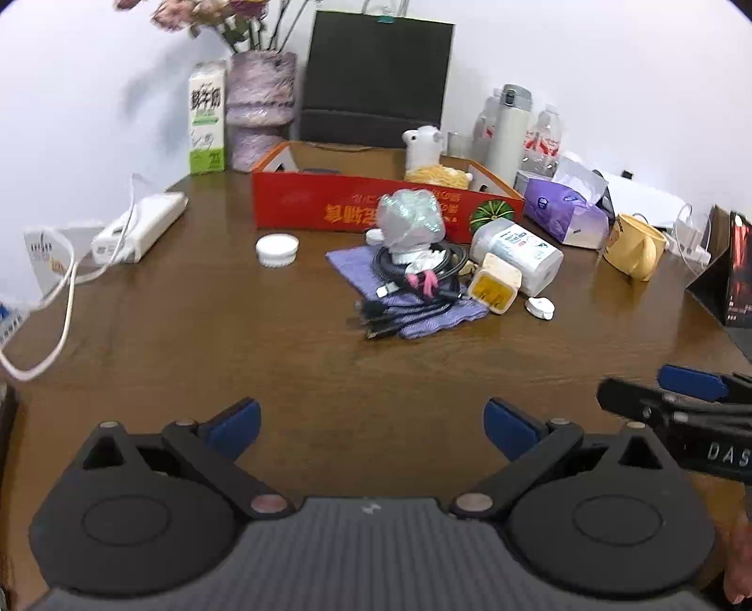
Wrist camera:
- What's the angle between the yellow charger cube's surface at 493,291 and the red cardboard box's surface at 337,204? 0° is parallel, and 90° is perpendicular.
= 28 deg
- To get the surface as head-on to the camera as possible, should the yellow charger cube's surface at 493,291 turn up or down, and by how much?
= turn it up by 25 deg
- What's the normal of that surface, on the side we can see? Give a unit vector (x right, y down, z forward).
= x=-0.38, y=0.46, z=-0.80
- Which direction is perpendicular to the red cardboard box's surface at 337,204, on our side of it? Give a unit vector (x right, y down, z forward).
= x=0.07, y=0.63, z=-0.77
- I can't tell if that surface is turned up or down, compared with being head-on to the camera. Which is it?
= down
